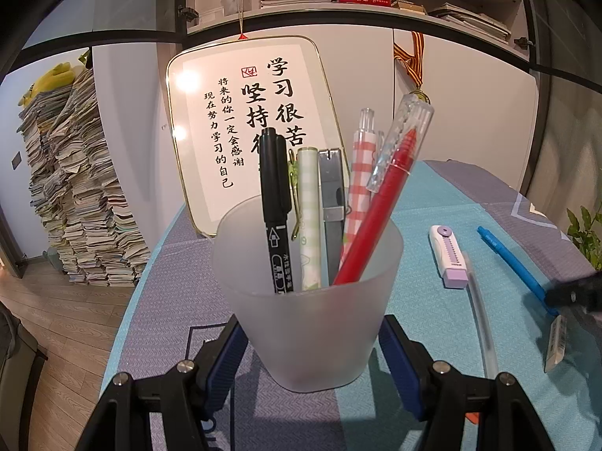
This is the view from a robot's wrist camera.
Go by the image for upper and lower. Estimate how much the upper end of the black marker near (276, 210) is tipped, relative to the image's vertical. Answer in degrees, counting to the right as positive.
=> -3
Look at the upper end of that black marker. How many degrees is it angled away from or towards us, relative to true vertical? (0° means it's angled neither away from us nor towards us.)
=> 26° away
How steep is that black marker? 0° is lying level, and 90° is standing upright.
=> 64°
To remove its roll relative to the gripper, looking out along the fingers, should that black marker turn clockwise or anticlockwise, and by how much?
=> Turn it 3° clockwise
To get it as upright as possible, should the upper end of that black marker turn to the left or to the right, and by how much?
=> Turn it 6° left
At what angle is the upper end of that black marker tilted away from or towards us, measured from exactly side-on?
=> 4° towards
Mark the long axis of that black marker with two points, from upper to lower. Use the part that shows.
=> (273, 127) and (283, 293)
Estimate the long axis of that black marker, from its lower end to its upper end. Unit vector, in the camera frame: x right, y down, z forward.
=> (-0.05, -0.99, -0.13)
